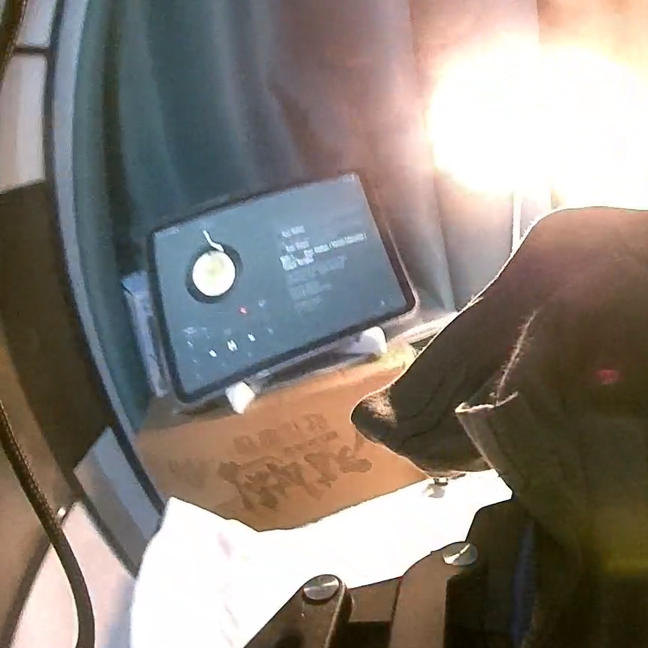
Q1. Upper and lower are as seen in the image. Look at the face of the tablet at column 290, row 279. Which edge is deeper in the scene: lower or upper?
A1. Upper

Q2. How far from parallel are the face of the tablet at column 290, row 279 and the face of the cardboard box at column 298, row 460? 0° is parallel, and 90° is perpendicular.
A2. 36 degrees

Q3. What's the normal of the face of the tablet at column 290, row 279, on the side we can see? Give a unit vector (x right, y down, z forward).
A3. x=0.05, y=-0.32, z=-0.94

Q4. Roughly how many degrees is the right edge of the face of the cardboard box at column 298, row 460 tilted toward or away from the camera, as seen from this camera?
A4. Away by 7 degrees

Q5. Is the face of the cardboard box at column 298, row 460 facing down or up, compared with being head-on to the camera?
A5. Down

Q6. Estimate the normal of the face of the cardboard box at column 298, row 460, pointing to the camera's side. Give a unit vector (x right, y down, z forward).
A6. x=0.12, y=0.28, z=-0.95

